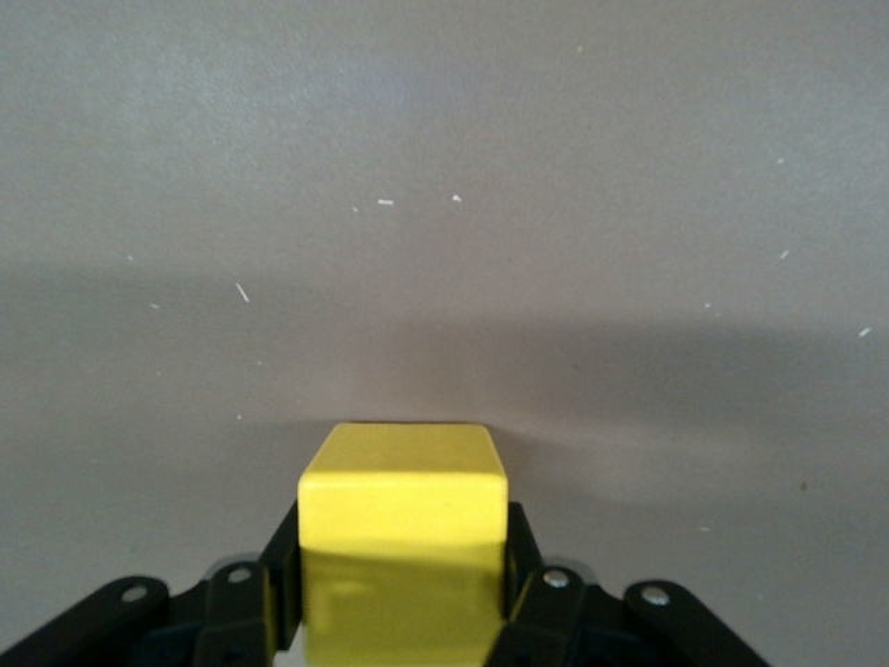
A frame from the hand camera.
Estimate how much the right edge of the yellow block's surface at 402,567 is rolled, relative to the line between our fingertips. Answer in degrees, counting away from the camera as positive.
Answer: 3
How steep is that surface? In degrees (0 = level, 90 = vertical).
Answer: 11°
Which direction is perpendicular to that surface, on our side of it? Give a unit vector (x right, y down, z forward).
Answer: [0.06, 0.05, -1.00]
